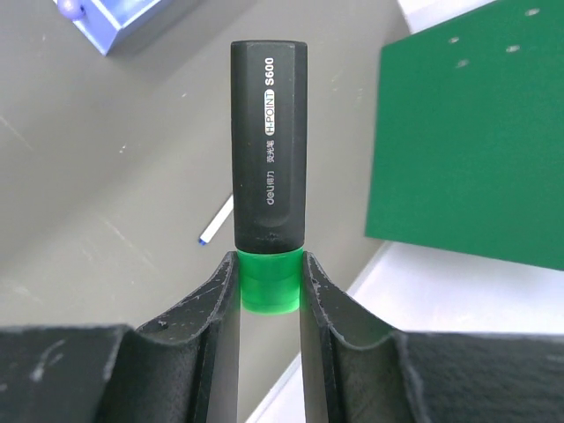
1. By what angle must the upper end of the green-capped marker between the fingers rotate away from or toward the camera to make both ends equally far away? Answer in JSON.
{"turn": "away", "degrees": 16}
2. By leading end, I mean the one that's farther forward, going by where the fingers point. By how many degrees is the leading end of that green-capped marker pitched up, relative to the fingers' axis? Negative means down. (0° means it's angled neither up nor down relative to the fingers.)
59
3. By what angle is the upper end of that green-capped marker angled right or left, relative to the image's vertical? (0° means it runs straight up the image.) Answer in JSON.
{"direction": "right", "degrees": 2}
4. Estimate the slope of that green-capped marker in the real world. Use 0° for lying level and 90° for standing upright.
12°
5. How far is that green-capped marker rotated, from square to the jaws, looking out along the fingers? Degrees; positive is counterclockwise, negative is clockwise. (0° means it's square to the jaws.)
-2
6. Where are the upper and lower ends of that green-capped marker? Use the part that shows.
274,40 and 266,313
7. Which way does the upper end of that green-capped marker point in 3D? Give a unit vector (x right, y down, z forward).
(0.04, -0.95, -0.32)
